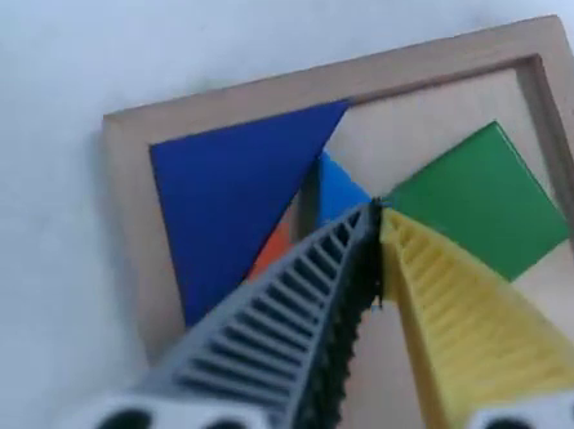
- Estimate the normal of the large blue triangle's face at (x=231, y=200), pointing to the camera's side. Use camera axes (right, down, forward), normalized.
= (-0.05, -0.05, -1.00)
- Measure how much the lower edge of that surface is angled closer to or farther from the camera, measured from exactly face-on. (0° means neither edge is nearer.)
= closer to the camera by 4 degrees
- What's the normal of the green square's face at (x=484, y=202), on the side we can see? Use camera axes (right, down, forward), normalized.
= (-0.05, -0.03, -1.00)
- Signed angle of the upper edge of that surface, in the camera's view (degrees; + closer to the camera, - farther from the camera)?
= -3
